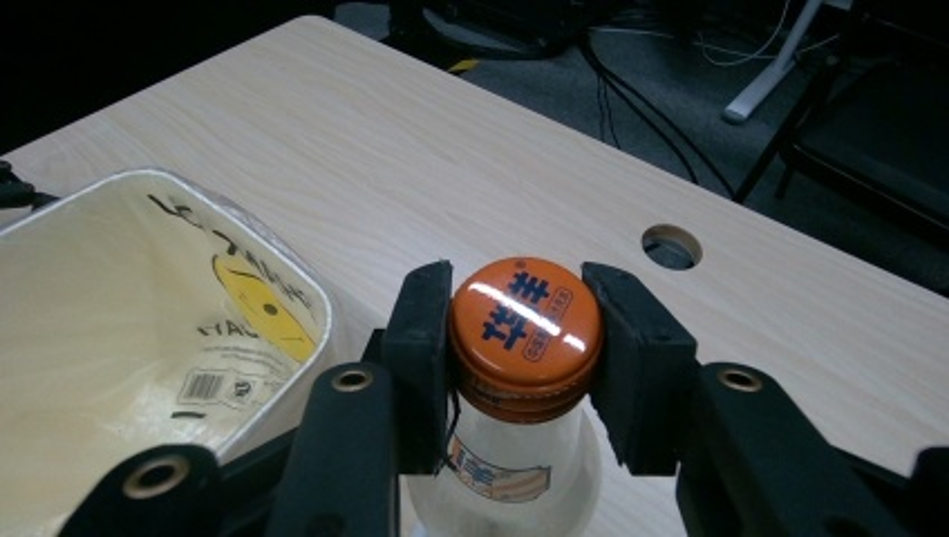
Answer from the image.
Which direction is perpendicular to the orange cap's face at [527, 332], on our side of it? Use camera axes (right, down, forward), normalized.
x=0.01, y=-0.65, z=-0.76
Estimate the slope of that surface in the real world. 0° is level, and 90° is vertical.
4°
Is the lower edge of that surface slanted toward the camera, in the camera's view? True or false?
True
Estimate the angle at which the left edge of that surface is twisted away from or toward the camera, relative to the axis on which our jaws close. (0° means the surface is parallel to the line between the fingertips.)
0°
